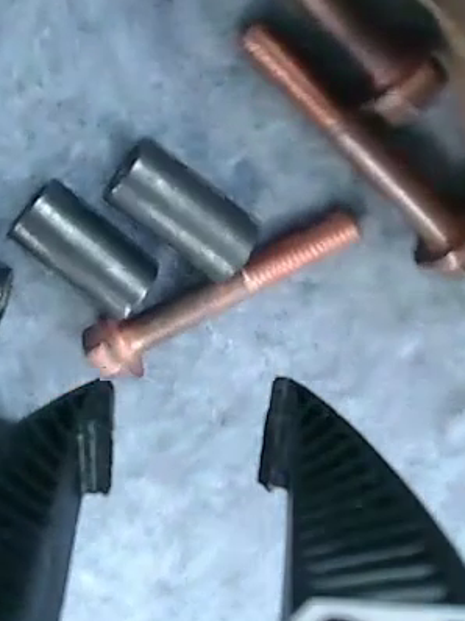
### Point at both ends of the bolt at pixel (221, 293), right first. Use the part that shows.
(355, 221) and (91, 364)

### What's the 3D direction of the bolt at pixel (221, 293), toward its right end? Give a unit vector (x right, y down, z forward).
x=0.87, y=-0.46, z=-0.18

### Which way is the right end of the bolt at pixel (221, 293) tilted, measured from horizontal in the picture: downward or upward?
up

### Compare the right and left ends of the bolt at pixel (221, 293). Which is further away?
left

